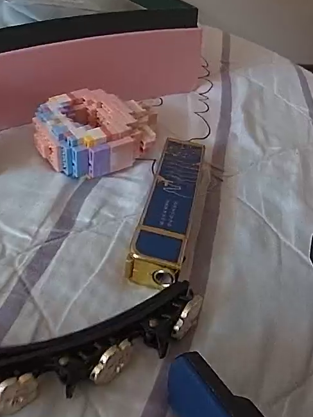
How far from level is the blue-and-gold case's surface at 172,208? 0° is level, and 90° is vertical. 1 deg
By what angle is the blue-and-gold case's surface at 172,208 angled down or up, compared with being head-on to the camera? 47 deg up
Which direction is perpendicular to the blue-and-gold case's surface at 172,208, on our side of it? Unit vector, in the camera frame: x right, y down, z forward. [0.13, -0.72, -0.68]
